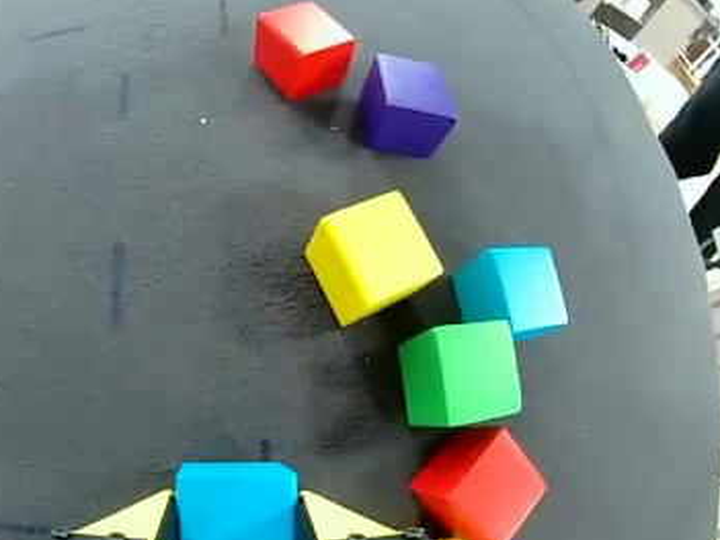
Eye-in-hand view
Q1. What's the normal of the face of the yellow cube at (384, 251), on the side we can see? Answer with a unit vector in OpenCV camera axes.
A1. x=0.31, y=-0.34, z=-0.89

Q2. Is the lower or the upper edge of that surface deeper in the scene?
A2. The upper edge

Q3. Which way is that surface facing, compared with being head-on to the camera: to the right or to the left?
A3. To the right

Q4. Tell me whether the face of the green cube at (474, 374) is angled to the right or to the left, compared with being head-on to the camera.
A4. To the right

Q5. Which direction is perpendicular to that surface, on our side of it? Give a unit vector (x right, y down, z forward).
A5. x=0.29, y=-0.33, z=-0.90

